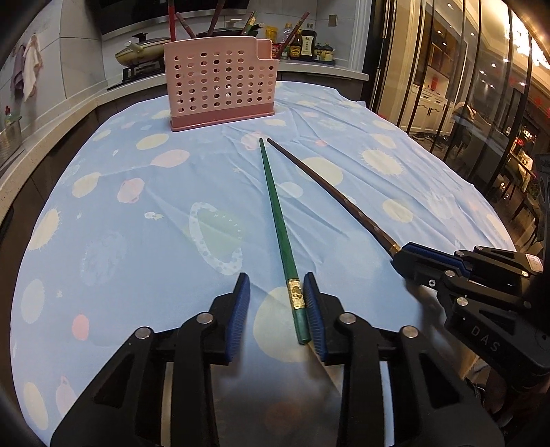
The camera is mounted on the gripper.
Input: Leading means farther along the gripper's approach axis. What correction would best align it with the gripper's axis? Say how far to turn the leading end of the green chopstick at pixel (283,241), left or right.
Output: Turn it 10° right
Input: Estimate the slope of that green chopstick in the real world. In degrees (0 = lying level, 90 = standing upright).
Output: 1°
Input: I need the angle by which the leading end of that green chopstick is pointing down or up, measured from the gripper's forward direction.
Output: 32° up
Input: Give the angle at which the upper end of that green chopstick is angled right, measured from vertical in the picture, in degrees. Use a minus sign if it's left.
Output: -13
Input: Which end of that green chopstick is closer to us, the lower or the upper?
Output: The lower end
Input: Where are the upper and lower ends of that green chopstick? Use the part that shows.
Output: (260,138) and (306,343)
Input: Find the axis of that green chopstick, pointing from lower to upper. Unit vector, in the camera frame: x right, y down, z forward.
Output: (-0.15, -0.72, 0.67)
